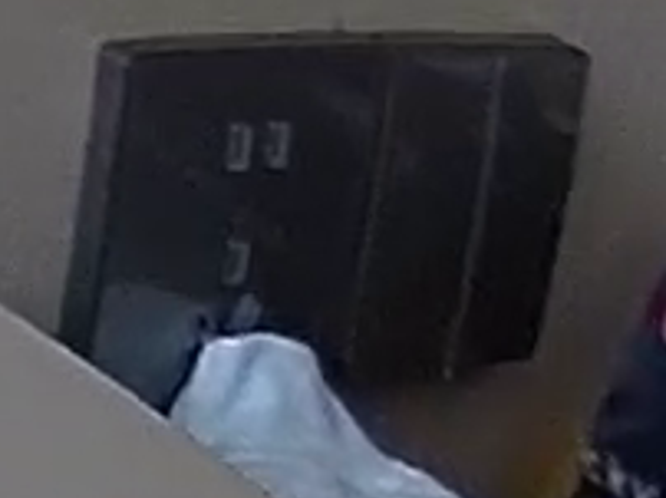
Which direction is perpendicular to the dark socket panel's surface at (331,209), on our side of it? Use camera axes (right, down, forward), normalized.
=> [0.73, 0.38, -0.56]
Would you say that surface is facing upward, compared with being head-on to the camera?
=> No
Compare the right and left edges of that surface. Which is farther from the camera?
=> Right
